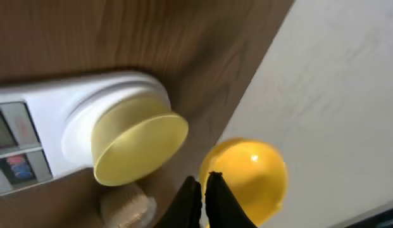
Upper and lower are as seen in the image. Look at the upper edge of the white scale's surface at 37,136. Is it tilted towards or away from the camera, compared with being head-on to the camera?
towards
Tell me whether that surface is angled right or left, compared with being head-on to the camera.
right
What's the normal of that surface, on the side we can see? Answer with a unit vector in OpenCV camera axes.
[0.51, 0.70, -0.50]
